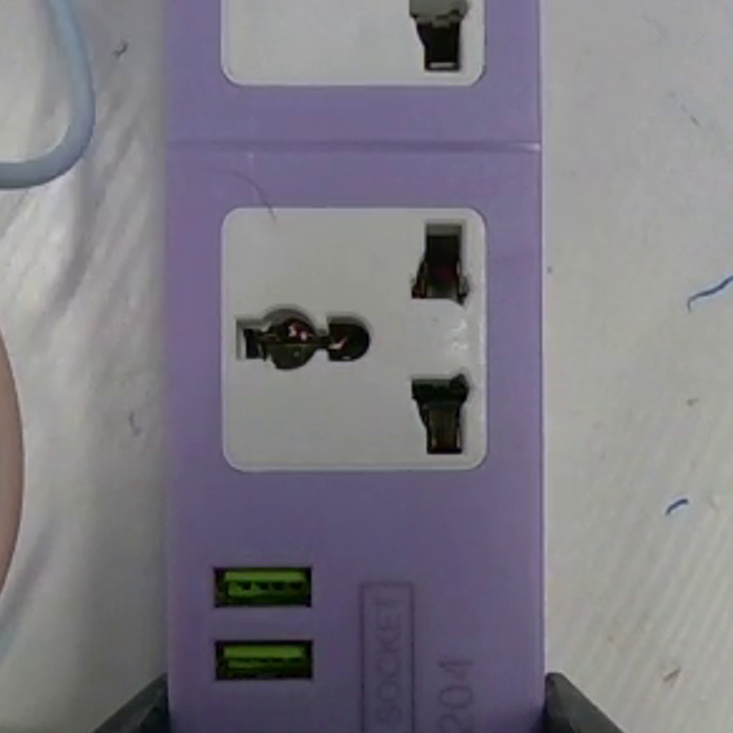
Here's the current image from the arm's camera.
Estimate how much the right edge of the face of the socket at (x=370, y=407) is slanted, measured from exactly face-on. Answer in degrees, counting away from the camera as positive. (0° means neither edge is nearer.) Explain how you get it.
Normal (right, down, forward): [-0.04, -0.13, -0.99]
Result: -2
